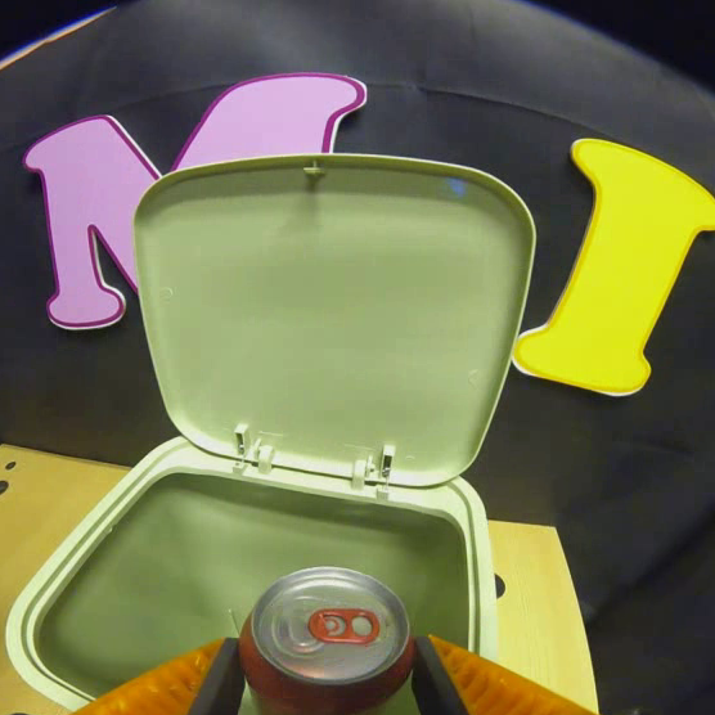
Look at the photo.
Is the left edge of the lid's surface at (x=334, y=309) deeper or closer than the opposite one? deeper
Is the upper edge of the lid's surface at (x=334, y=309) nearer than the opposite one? yep
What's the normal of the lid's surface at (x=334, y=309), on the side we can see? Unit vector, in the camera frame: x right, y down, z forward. [-0.15, 0.40, -0.90]
